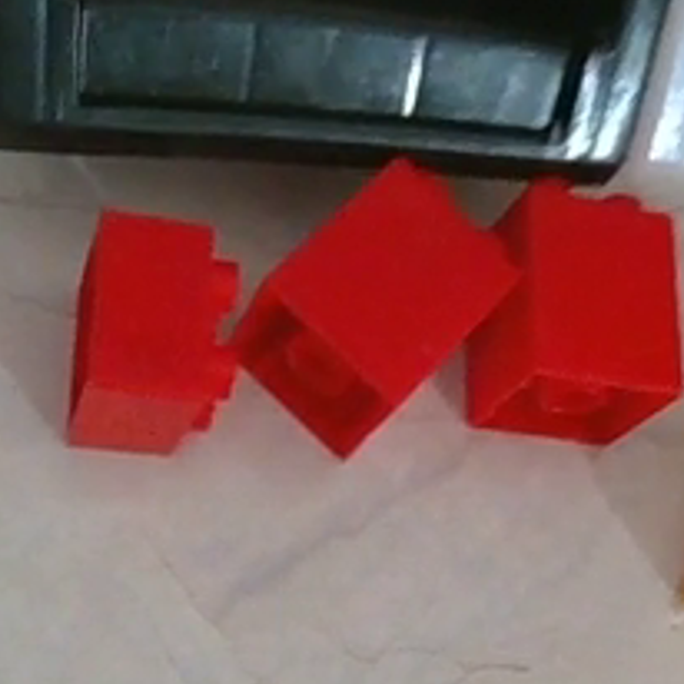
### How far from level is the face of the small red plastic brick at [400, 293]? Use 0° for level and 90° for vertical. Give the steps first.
Normal (right, down, forward): [0.30, -0.37, -0.88]
Up: [0.29, -0.37, -0.88]
Result: 1 deg

